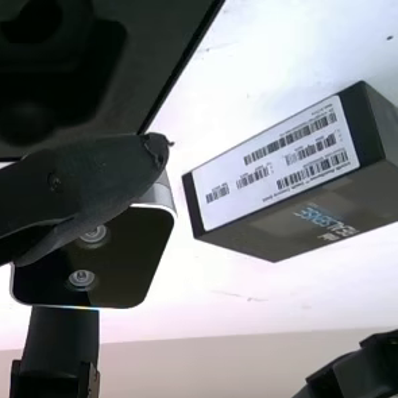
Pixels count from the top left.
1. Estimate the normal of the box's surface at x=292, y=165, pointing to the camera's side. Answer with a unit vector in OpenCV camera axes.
x=-0.54, y=-0.20, z=-0.82
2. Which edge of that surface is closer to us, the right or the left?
The right edge.
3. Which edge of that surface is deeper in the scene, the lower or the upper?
The upper edge.
